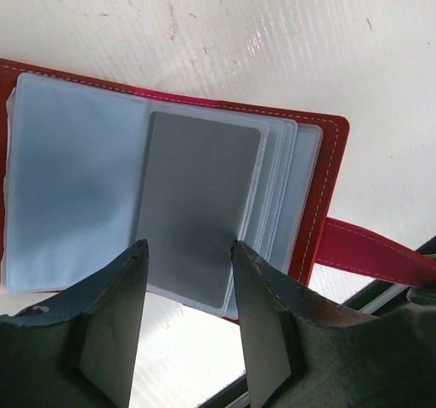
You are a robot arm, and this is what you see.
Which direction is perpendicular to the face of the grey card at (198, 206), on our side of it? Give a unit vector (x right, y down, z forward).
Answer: [-0.35, 0.06, -0.94]
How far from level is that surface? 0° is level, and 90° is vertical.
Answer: 44°
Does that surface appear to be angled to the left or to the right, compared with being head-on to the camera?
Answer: left
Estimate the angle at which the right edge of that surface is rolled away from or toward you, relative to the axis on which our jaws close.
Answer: toward by 25°
